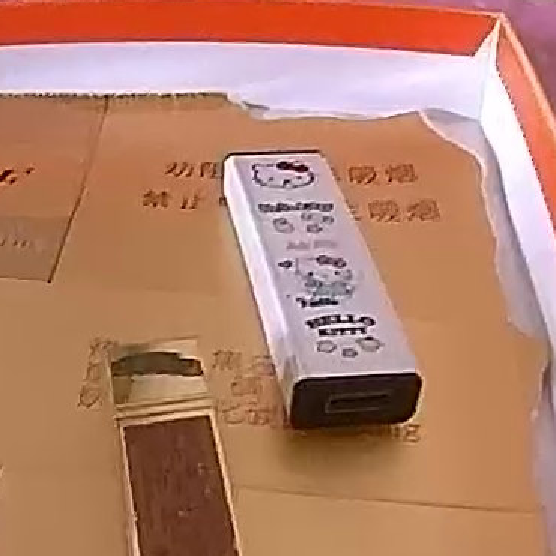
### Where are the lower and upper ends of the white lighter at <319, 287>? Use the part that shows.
<368, 436> and <263, 142>

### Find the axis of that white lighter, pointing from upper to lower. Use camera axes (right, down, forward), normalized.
[0.20, 0.64, -0.74]

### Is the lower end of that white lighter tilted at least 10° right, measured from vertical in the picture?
yes

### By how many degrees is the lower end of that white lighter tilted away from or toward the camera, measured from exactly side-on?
48° toward

